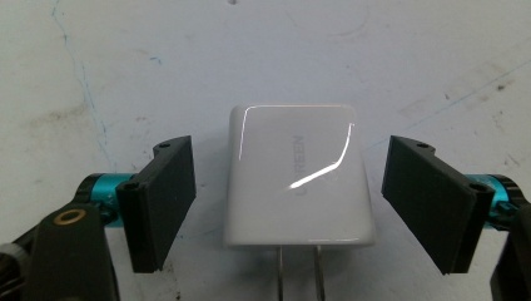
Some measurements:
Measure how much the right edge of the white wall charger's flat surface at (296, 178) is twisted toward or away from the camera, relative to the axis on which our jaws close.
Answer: Away from the camera by 2°
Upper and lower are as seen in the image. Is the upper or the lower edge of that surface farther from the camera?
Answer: The upper edge
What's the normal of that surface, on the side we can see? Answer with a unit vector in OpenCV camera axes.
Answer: (0.03, -0.40, -0.91)
